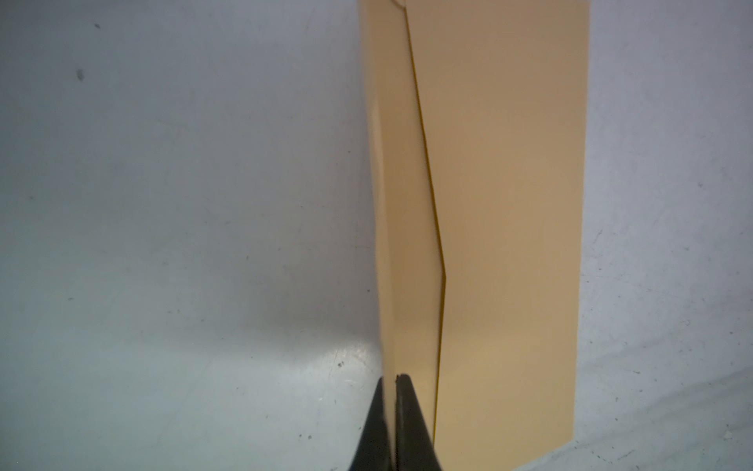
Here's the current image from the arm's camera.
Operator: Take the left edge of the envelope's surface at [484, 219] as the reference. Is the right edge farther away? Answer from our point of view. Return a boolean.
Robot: true
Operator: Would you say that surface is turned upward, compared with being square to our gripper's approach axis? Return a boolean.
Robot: true
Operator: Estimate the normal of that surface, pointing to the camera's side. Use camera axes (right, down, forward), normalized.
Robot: [0.19, 0.16, -0.97]
